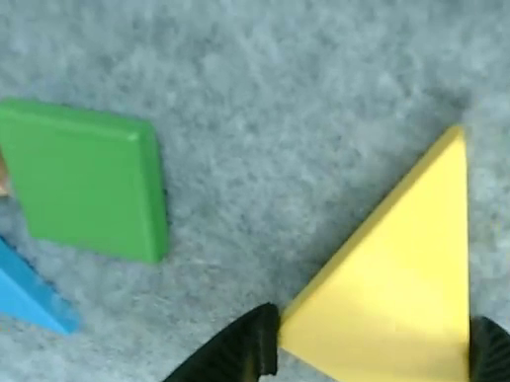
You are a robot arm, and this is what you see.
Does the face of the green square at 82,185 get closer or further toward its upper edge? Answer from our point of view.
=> Closer
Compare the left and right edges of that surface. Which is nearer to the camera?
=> Right
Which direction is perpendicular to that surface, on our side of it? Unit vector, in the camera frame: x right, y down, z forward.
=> [-0.32, 0.46, -0.83]
